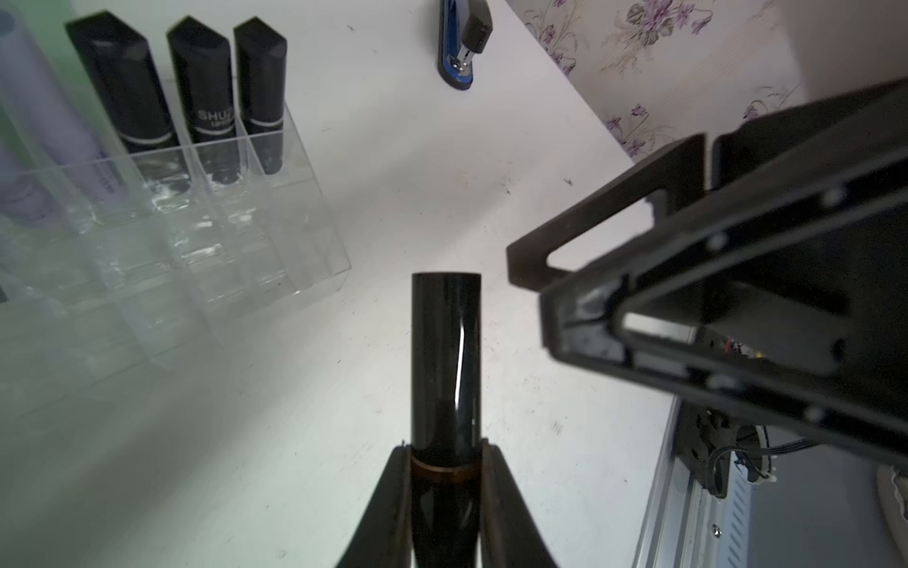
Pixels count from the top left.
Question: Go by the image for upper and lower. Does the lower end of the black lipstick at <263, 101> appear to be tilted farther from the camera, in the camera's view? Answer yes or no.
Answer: Yes

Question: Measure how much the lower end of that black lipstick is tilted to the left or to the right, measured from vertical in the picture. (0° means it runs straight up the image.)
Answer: Right by 2 deg

